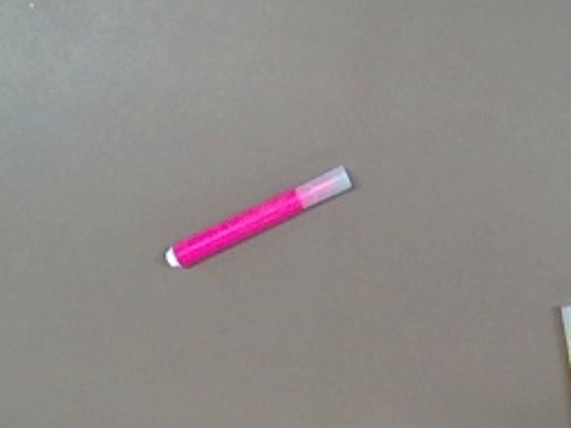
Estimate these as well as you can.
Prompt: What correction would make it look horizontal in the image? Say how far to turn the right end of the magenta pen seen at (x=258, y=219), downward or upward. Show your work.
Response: Ends: right (x=349, y=175); left (x=167, y=262)
Result: Turn it down by 26 deg.

